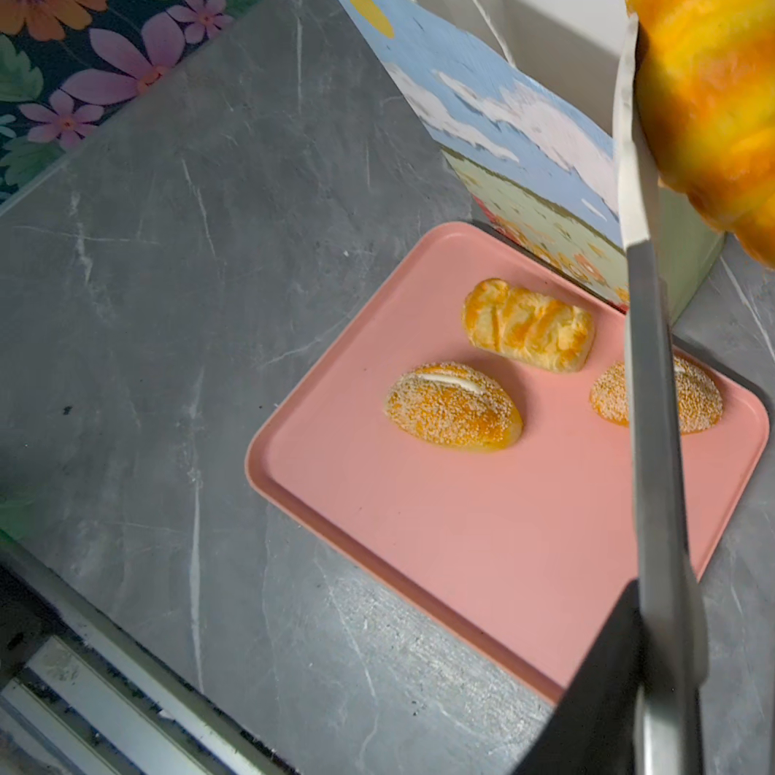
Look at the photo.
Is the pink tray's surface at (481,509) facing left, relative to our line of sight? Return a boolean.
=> true
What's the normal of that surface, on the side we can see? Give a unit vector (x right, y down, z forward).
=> x=-0.50, y=-0.24, z=-0.83
